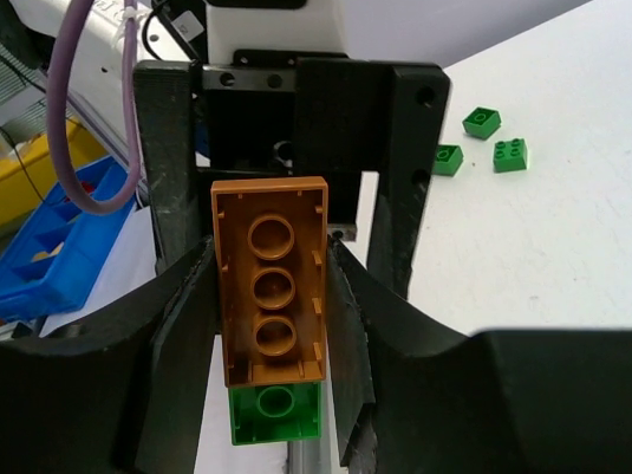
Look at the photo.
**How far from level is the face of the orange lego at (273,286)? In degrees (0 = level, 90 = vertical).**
70 degrees.

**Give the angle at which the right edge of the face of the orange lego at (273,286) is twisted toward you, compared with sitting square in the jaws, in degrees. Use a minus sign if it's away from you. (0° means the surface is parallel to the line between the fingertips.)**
-2

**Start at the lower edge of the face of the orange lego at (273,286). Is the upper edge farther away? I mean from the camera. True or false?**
False.

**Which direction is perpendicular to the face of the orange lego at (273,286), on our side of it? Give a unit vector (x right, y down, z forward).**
(0.08, 0.34, -0.94)

